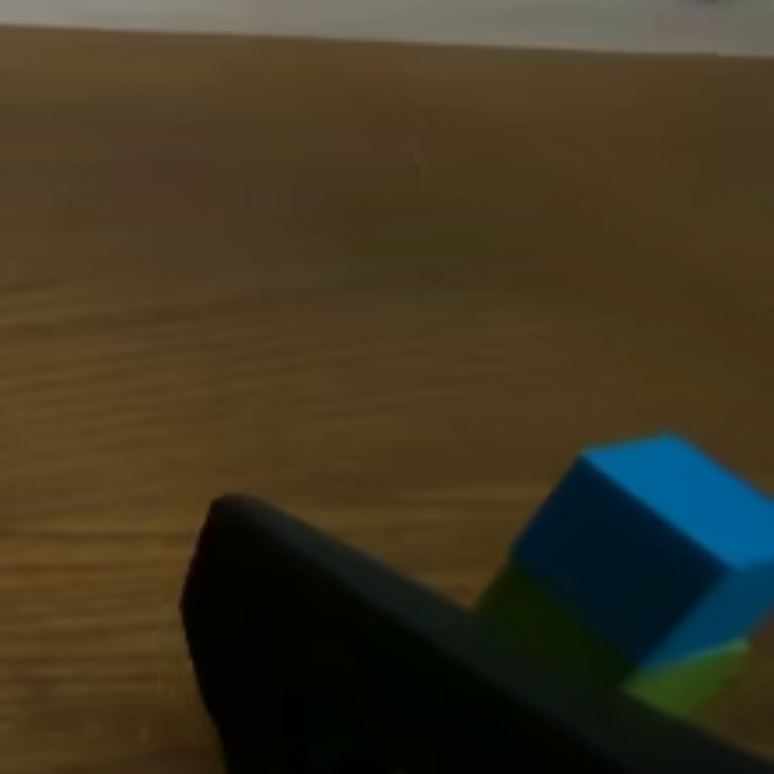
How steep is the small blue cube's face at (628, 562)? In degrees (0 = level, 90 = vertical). 87°
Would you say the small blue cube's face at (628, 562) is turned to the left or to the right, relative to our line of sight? To the left
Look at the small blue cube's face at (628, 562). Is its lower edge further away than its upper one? Yep
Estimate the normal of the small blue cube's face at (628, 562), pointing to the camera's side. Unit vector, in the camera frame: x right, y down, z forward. [-0.70, 0.13, -0.70]
